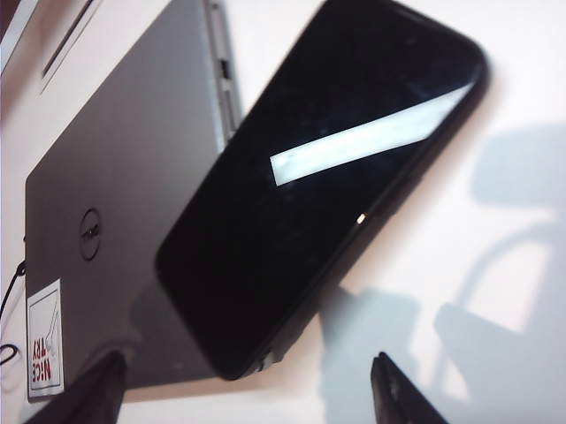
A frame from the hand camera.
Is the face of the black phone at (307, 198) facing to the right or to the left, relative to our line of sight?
to the left
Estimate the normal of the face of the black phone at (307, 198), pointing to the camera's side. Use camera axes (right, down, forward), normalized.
x=-0.58, y=-0.16, z=-0.80
